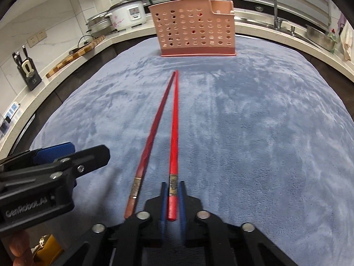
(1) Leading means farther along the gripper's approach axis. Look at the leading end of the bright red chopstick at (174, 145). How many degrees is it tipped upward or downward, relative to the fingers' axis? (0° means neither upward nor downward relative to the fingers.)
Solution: 42 degrees up.
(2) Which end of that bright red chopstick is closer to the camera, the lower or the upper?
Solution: Lower.
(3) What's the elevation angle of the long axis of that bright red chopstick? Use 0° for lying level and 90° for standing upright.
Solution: 1 degree.
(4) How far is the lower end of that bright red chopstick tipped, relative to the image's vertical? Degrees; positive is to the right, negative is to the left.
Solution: -2
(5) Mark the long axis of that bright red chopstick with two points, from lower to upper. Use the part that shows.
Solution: (171, 221) and (176, 70)
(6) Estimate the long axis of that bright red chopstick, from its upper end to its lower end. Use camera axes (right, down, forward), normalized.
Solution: (-0.02, 0.76, -0.65)
